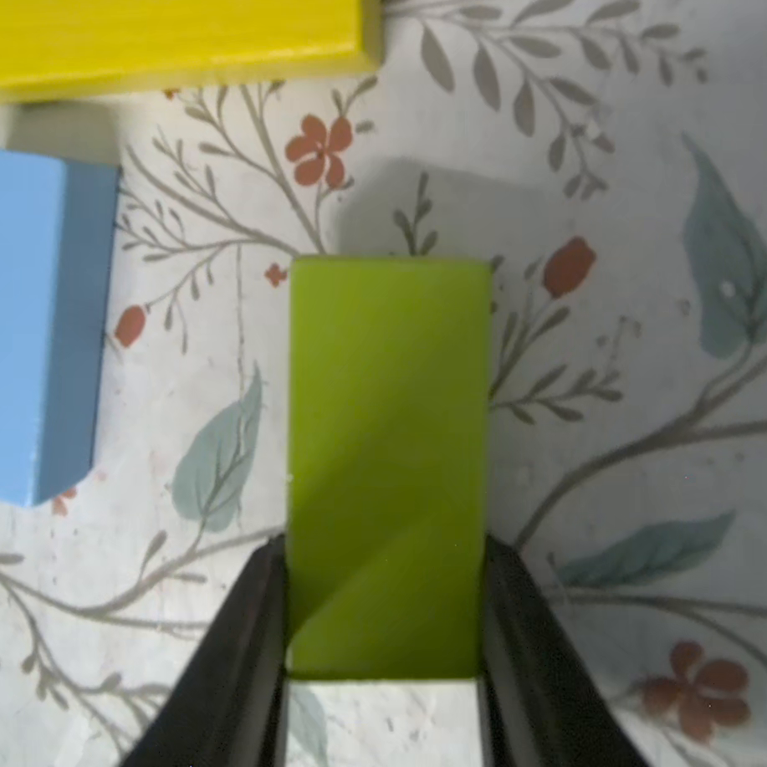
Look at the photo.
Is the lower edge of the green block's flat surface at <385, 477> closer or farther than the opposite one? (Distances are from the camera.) Farther
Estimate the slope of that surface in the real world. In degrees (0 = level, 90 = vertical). 9°
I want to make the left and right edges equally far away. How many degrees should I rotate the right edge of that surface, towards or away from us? Turn it 4° away from us
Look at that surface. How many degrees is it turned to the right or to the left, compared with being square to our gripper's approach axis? 3° to the left
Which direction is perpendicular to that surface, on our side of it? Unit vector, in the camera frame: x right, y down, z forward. x=-0.07, y=0.21, z=-0.97
